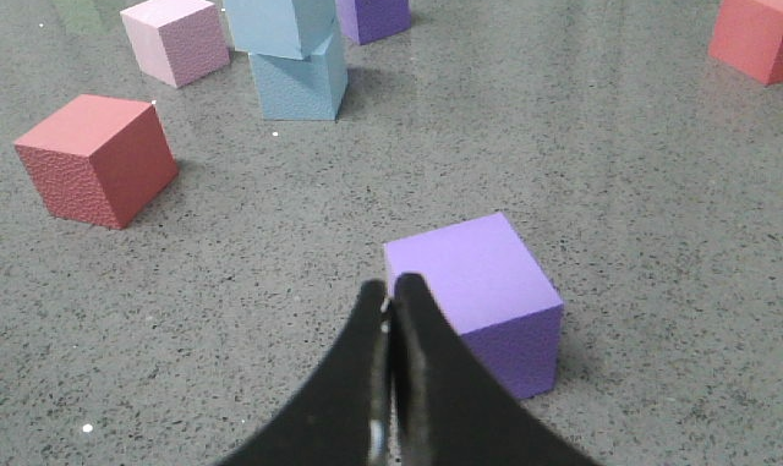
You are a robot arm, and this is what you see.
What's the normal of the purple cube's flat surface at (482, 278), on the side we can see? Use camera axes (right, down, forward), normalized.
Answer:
[-0.07, -0.71, -0.70]
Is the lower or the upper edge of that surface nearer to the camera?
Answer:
Lower.
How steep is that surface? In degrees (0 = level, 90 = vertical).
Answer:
1°.
